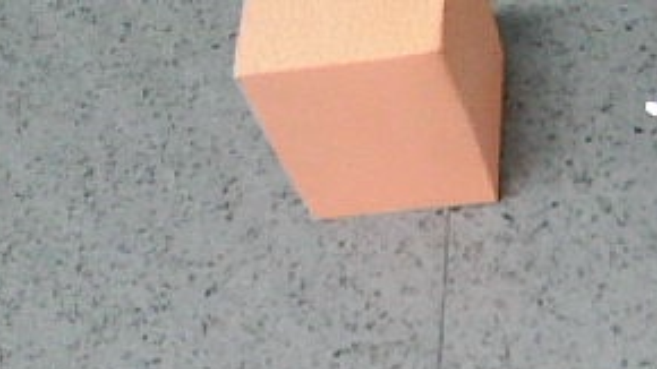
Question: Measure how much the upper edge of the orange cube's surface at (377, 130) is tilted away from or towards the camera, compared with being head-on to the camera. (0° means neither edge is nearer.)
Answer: 47° towards

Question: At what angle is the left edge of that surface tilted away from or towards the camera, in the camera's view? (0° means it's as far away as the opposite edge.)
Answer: 7° away

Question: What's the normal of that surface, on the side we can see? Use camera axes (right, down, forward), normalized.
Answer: [-0.10, 0.76, -0.64]

